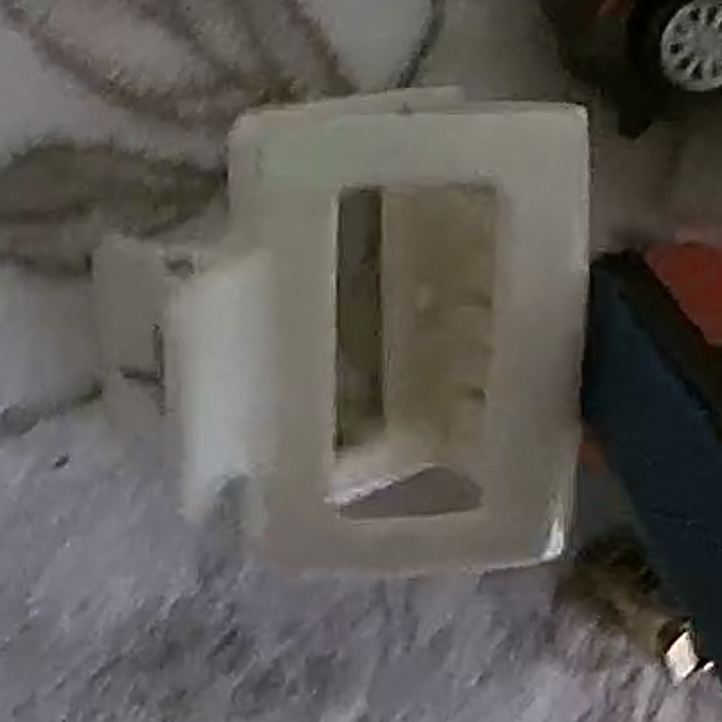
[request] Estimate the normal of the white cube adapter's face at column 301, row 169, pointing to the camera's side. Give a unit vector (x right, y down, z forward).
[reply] x=0.19, y=0.33, z=-0.93
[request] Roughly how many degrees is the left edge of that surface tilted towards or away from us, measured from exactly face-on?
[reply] 8 degrees towards
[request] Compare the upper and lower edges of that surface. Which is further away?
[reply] Lower
